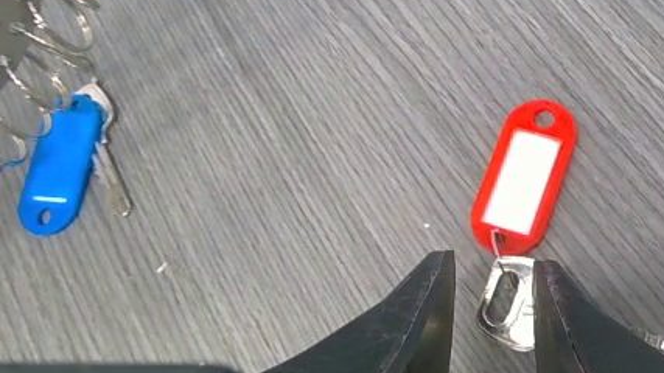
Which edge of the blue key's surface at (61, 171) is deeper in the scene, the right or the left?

the left edge

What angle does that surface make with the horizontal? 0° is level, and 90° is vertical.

4°

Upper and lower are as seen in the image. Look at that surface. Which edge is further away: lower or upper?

the upper edge

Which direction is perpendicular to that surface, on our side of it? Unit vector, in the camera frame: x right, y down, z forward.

x=-0.37, y=-0.26, z=-0.89

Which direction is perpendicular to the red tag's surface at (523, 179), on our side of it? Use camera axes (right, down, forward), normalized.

x=-0.39, y=-0.34, z=-0.85

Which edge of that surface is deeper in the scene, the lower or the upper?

the upper edge

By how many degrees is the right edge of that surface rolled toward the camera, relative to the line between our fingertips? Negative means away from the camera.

9

